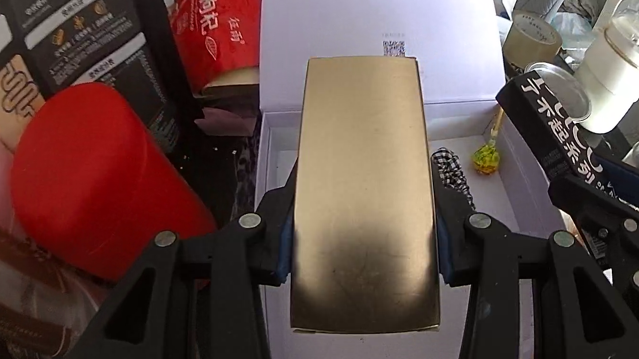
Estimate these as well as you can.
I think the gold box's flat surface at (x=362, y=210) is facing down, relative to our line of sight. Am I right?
nope
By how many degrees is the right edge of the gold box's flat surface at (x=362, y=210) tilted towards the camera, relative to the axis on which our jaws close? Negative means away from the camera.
1
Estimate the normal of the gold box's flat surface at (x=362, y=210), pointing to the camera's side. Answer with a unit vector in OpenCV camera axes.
x=-0.13, y=-0.25, z=-0.96
